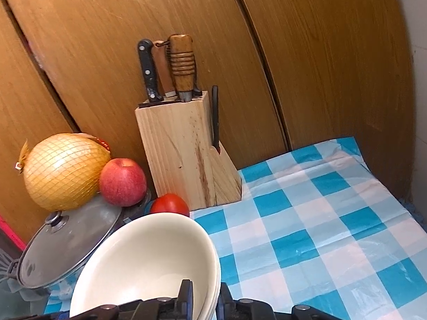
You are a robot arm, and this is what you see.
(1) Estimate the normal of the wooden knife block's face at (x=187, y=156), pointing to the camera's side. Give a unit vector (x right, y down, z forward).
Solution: (-0.10, 0.46, -0.88)
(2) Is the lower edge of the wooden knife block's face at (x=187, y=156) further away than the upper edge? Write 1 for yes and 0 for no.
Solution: 1
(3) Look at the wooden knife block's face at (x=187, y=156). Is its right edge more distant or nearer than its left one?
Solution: nearer
